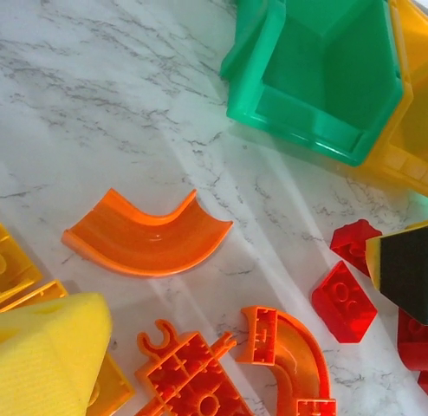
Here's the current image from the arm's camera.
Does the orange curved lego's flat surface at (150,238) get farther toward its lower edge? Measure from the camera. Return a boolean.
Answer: false
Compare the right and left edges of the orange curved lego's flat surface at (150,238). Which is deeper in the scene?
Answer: right
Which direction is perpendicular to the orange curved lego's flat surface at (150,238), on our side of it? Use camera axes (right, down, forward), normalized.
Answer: [0.42, -0.46, -0.78]
